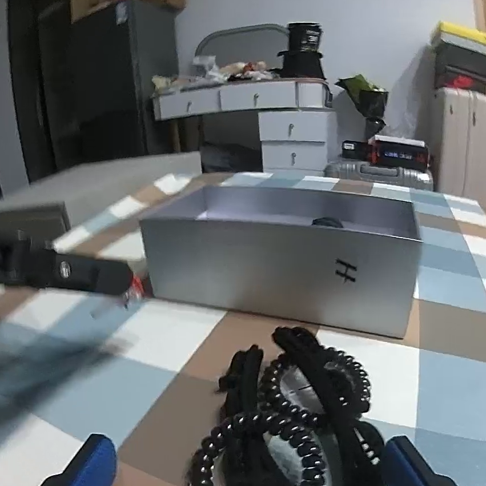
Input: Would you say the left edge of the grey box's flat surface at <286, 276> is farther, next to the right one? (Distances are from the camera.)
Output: Yep.
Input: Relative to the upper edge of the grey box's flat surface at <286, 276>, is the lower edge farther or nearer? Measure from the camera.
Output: Farther.
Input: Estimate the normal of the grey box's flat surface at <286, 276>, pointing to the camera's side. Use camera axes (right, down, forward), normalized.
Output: x=-0.37, y=0.35, z=-0.86
